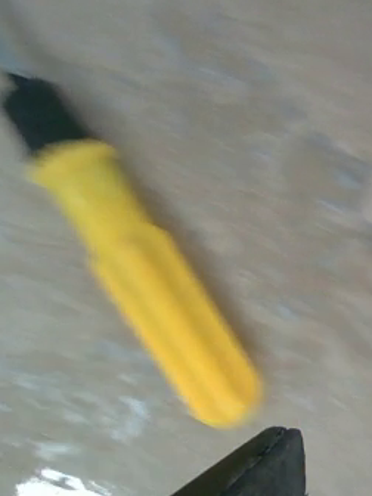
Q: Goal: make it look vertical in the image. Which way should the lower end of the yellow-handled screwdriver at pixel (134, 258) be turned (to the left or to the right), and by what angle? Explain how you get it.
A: Ends: lower (241, 421); upper (5, 64)
Result: turn it left by 34°
